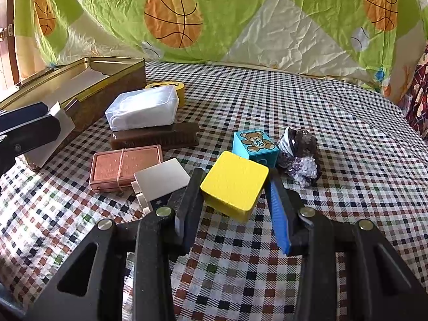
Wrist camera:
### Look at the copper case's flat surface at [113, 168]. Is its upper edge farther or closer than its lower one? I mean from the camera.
farther

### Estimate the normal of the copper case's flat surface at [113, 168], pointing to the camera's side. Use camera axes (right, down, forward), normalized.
[0.02, -0.70, -0.71]

